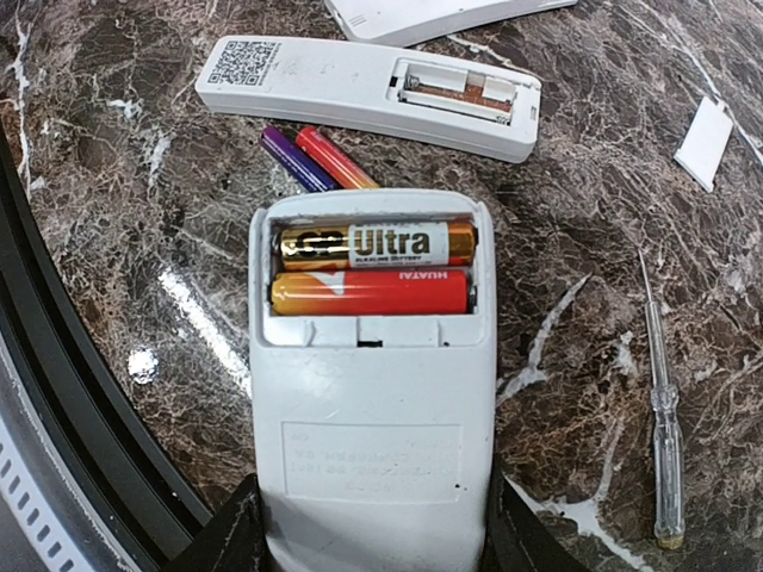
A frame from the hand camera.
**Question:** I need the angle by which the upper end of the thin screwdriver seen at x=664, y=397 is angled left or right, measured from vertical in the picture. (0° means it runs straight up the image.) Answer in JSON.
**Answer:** {"direction": "left", "degrees": 5}

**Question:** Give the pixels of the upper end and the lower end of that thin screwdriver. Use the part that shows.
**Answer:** x=638, y=249 and x=667, y=549

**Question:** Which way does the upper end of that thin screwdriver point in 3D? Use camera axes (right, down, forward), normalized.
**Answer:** (-0.11, -0.97, 0.22)

